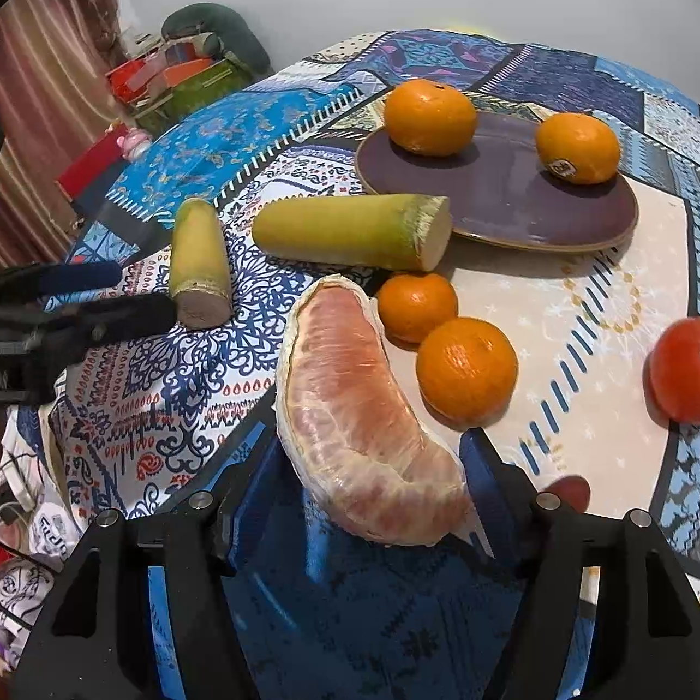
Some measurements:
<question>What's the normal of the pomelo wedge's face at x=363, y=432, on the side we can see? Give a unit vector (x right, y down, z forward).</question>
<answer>x=0.18, y=-0.51, z=-0.84</answer>
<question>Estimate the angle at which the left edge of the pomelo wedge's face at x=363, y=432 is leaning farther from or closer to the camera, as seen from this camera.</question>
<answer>Closer to the camera by 13 deg</answer>
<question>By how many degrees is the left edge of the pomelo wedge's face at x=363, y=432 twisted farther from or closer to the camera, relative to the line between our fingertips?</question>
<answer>Closer to the camera by 13 deg</answer>
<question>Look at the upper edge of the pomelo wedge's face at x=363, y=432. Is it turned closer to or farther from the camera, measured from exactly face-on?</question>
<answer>Farther from the camera</answer>
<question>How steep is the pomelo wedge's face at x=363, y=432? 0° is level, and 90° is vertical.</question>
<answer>18 deg</answer>
